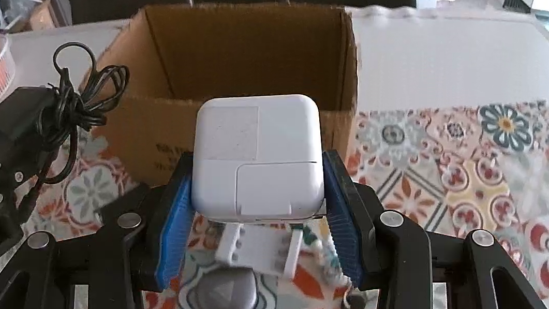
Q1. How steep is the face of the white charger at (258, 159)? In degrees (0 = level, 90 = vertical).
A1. 23°

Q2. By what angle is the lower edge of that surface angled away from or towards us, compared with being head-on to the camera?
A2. 13° towards

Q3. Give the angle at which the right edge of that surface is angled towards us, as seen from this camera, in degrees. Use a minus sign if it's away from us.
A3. 4

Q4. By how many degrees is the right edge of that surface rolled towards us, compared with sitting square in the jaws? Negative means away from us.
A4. 4

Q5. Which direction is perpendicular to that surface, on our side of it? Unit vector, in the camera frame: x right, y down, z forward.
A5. [-0.02, -0.23, -0.97]

